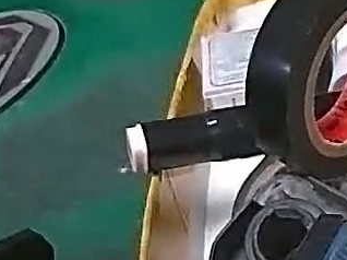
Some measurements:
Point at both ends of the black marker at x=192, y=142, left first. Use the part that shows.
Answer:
x=127, y=155 and x=257, y=128
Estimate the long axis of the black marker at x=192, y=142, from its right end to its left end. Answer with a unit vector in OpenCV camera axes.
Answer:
[-0.95, 0.18, -0.27]
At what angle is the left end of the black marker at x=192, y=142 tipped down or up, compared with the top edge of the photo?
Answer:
Down by 11°
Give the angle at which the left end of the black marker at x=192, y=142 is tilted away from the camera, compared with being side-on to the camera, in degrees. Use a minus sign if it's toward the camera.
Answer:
-17
